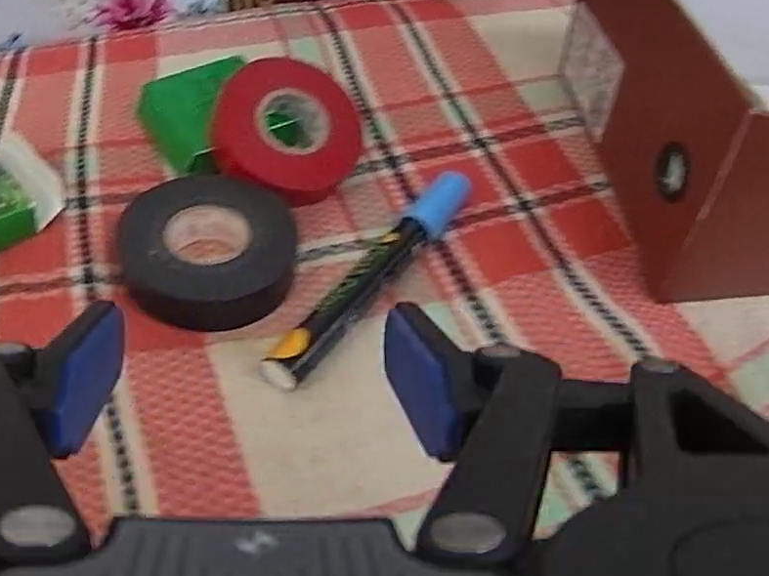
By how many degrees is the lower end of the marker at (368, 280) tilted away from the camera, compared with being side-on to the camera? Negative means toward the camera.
-38
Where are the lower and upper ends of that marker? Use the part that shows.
(268, 381) and (464, 175)
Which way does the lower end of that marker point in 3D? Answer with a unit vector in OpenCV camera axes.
[-0.54, 0.59, -0.60]
